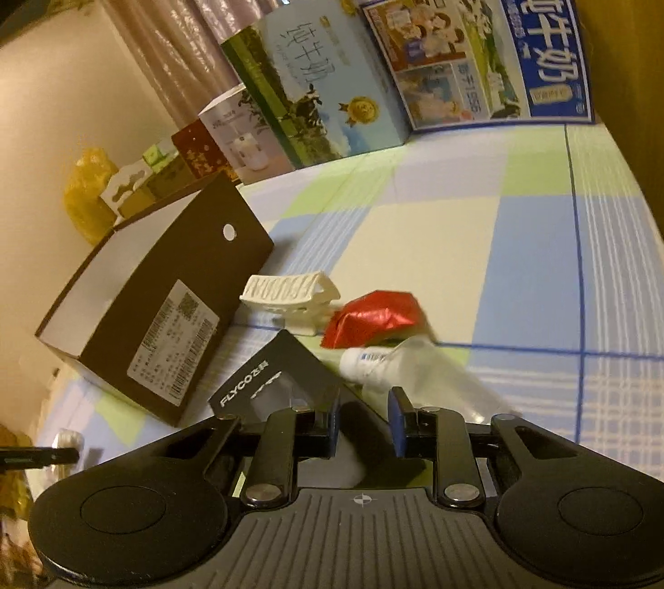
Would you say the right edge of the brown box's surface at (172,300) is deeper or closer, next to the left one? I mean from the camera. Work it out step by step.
Normal (right, down, forward): (0.84, -0.04, -0.54)
Result: deeper

